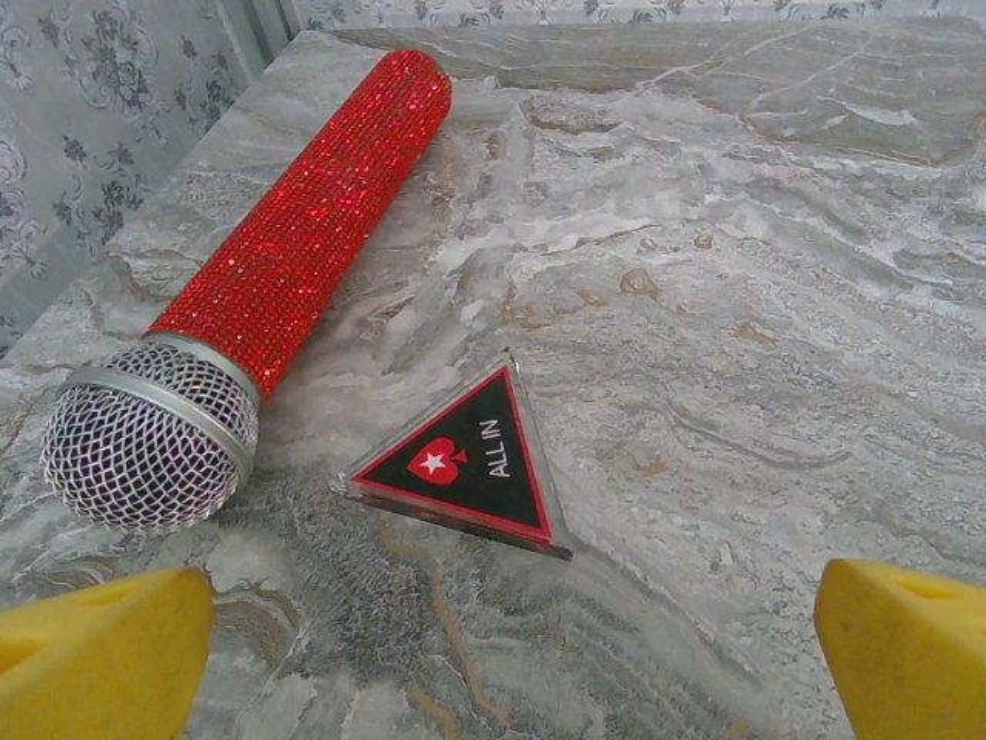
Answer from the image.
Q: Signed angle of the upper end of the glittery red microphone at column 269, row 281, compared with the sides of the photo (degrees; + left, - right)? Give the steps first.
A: Ends: upper column 431, row 59; lower column 97, row 521
Result: -36
